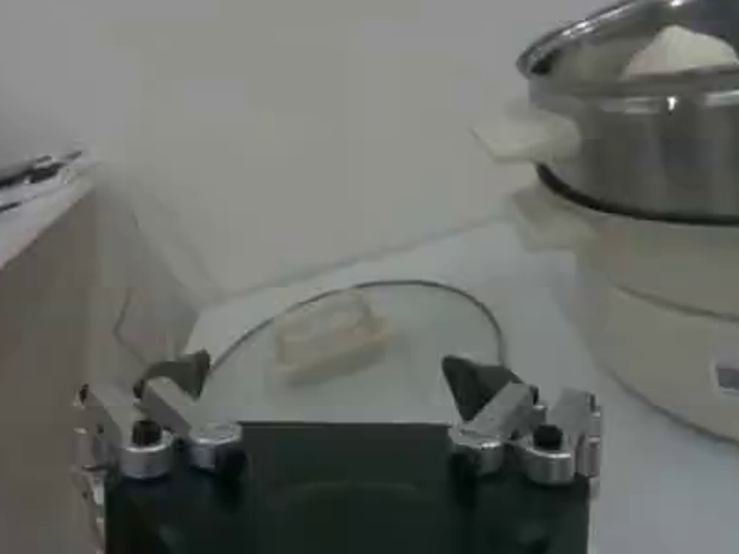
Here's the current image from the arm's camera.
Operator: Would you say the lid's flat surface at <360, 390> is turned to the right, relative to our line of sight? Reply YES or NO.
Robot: NO
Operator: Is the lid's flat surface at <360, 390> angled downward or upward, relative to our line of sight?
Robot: up
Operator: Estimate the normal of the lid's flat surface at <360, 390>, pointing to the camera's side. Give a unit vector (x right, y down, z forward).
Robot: [-0.30, -0.84, -0.46]
